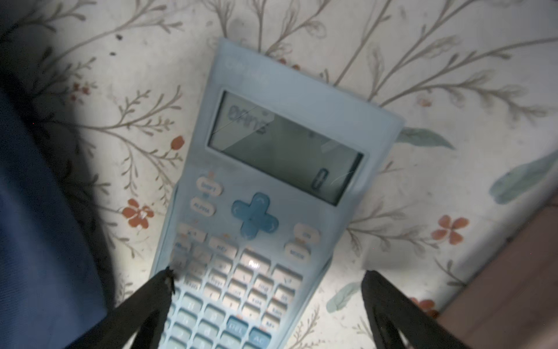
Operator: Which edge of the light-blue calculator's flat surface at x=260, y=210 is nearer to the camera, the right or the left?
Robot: The right edge.
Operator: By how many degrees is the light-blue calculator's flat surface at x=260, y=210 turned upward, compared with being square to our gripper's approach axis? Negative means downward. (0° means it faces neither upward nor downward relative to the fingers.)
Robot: 15
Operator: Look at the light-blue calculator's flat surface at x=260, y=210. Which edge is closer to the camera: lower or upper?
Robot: The upper edge.
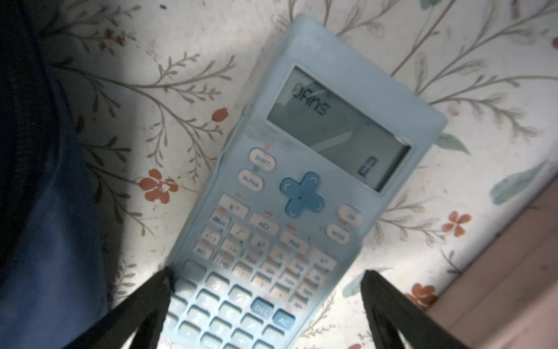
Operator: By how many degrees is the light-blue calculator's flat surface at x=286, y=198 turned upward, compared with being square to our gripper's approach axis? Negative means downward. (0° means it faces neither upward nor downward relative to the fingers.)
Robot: 15
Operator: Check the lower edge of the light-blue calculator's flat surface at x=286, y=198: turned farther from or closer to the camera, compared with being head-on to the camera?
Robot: Farther from the camera.
